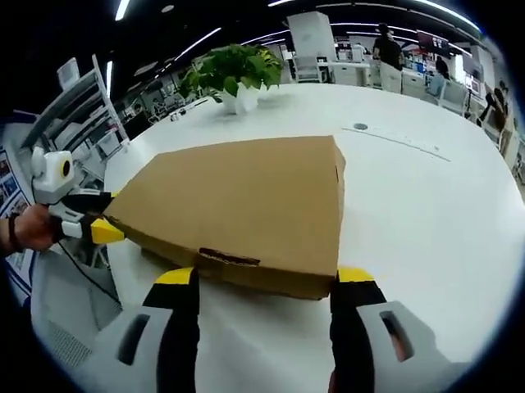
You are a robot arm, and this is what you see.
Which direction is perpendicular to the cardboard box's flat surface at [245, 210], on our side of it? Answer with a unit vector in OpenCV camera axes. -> [-0.25, -0.68, -0.69]
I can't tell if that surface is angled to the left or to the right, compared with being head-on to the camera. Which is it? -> To the left
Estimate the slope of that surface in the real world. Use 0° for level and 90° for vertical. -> 1°
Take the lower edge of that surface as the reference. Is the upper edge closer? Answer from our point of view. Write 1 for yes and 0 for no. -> 0
